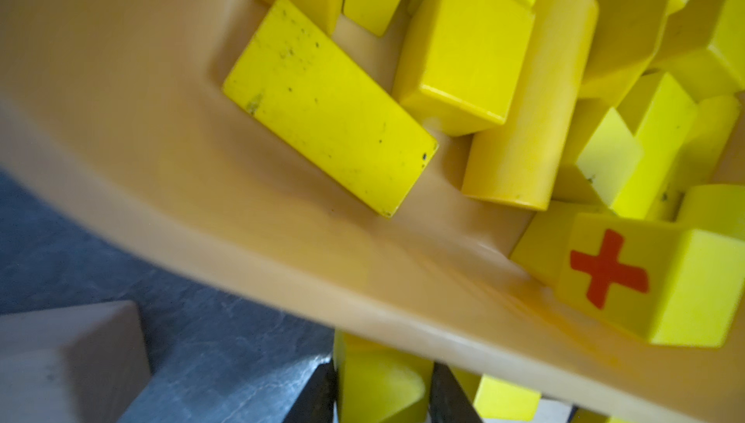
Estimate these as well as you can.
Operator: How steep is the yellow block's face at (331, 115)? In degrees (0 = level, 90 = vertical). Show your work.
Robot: Normal (right, down, forward): (0.20, 0.14, -0.97)
Up: (0.21, 0.12, -0.97)
Result: 1°.
